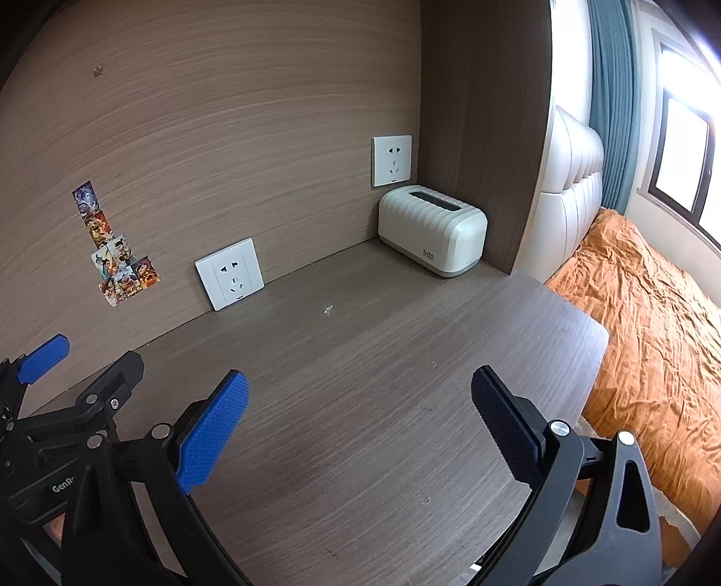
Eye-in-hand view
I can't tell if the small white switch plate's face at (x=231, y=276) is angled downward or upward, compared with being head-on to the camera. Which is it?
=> down
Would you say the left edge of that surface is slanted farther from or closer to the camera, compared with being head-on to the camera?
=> closer
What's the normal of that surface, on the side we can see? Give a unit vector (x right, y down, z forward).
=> x=0.64, y=0.47, z=-0.61
